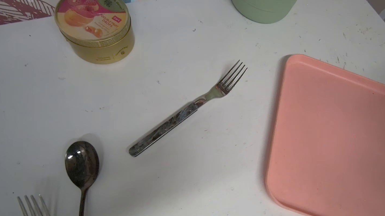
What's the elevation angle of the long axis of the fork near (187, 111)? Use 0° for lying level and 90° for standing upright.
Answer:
3 degrees
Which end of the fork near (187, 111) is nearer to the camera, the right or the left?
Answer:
left
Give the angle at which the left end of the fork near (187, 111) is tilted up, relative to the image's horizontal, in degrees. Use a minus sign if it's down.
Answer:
-36
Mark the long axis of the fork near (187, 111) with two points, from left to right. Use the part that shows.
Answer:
(129, 153) and (247, 68)
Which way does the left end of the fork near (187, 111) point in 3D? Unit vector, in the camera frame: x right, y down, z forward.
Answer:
x=-0.75, y=0.50, z=-0.43
